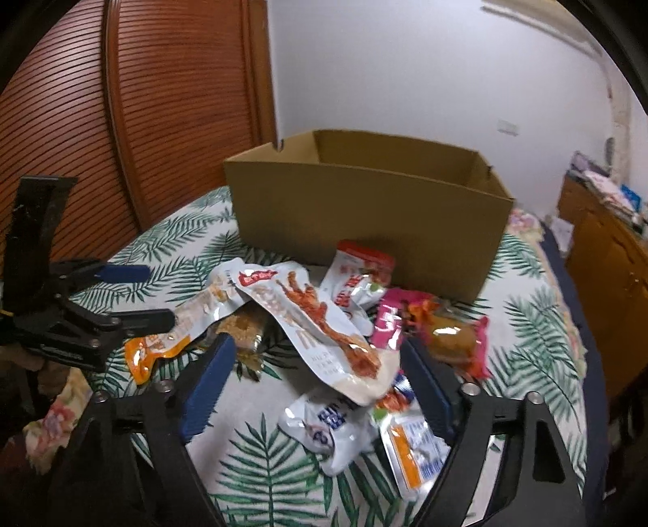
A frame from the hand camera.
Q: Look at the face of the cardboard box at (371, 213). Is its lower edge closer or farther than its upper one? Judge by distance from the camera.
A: Farther.
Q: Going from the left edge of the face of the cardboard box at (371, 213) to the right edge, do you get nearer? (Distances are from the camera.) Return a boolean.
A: True
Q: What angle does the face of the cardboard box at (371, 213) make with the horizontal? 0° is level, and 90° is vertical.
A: 87 degrees.
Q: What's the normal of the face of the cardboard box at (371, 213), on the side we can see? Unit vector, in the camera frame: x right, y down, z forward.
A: [-0.41, 0.60, -0.68]
